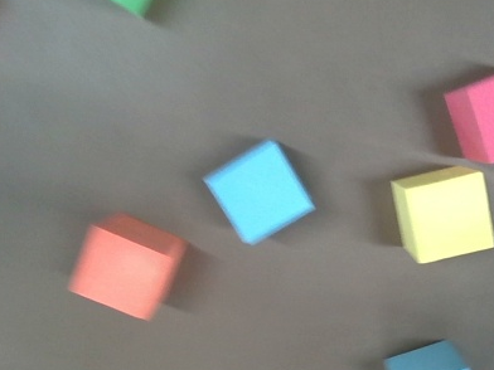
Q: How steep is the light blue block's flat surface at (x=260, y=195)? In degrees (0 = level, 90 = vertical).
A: 1°
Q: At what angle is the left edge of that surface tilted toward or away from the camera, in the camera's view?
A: 4° away
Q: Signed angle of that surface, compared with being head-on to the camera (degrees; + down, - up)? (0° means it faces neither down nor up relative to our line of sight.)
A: 7
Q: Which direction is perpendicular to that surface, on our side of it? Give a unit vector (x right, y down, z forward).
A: x=-0.10, y=0.09, z=-0.99
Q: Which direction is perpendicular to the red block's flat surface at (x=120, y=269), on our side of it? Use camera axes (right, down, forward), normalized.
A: x=-0.10, y=0.11, z=-0.99
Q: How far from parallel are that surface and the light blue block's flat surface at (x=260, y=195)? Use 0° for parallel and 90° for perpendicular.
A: 1°
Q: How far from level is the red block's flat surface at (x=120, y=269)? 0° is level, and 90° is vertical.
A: 1°
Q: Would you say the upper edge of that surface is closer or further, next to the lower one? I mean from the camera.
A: closer
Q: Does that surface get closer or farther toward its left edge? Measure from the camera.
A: farther
